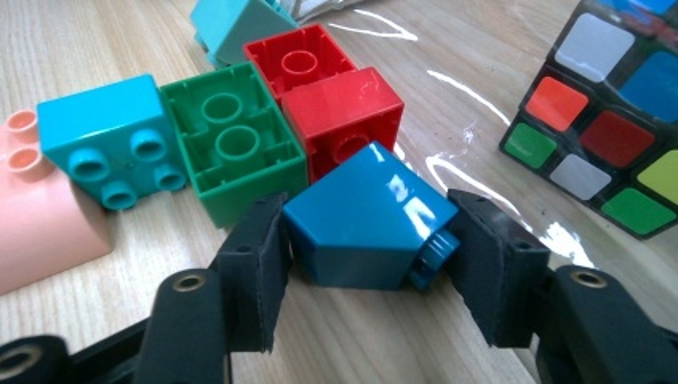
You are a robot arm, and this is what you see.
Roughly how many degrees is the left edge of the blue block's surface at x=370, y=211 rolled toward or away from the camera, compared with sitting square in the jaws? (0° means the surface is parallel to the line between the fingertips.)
1° toward the camera
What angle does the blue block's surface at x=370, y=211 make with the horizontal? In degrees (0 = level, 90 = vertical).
2°
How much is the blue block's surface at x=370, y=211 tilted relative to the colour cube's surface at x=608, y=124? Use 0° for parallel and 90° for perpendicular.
88°
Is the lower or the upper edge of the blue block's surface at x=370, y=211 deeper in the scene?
the upper edge
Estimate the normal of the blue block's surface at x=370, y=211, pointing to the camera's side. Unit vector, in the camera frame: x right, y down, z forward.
(0.03, -0.55, -0.84)
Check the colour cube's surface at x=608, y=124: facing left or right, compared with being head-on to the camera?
left
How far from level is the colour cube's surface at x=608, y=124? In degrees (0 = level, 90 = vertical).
90°
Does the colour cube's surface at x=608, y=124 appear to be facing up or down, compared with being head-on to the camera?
down
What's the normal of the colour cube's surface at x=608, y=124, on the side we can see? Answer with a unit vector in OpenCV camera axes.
(-0.72, 0.59, -0.38)
